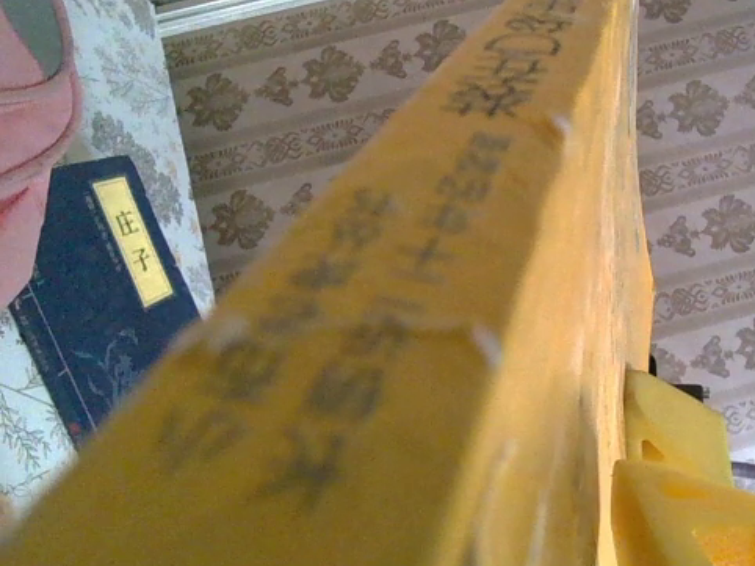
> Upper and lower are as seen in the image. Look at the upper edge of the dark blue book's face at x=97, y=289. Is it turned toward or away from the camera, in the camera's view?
Away
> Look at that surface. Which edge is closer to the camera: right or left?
Left
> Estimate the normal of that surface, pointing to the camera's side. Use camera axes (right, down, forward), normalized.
[0.90, -0.19, -0.39]
